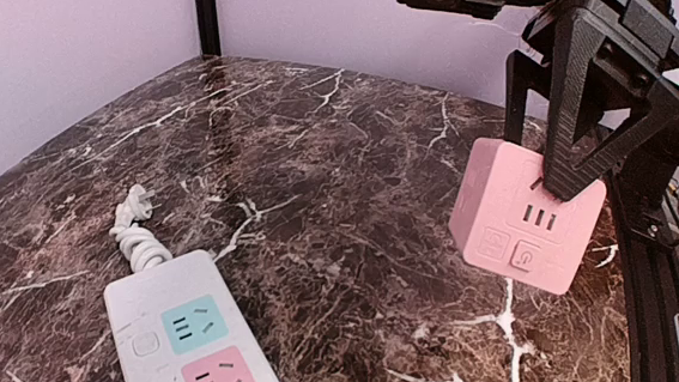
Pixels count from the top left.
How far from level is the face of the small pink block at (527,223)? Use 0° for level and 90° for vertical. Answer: 64 degrees
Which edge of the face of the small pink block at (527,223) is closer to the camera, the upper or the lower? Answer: upper
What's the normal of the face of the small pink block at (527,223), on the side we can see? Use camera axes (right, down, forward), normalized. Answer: x=-0.16, y=0.14, z=-0.98
